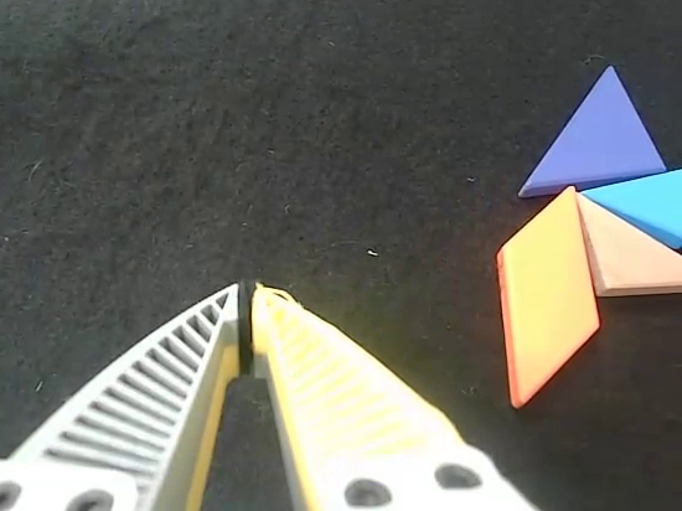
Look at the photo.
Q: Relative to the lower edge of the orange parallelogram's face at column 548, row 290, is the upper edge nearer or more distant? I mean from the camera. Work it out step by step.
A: Normal (right, down, forward): [0.03, -0.41, -0.91]
Result: more distant
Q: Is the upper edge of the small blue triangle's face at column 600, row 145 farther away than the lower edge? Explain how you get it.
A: Normal (right, down, forward): [-0.05, -0.40, -0.91]
Result: yes
